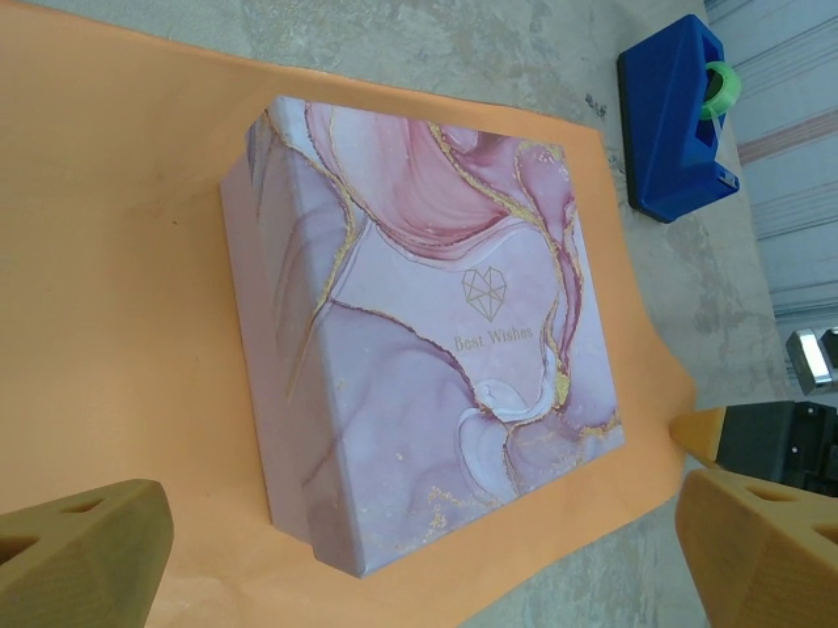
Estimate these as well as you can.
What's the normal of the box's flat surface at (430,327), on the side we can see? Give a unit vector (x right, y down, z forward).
[0.62, -0.17, -0.77]
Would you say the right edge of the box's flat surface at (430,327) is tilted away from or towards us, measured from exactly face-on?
Away.
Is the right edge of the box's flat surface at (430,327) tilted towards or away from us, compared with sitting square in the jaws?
Away.
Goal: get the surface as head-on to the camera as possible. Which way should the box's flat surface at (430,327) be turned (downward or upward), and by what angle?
Turn it 11° down.
